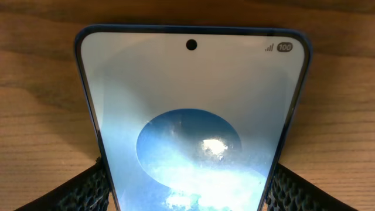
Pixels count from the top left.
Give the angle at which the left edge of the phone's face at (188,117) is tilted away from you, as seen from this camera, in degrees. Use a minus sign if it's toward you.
1
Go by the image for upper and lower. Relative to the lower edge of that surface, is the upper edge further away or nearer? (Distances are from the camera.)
Nearer
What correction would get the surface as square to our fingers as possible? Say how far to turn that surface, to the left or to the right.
0 degrees
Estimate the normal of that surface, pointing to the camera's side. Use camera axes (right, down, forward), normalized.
(-0.02, 0.43, -0.90)
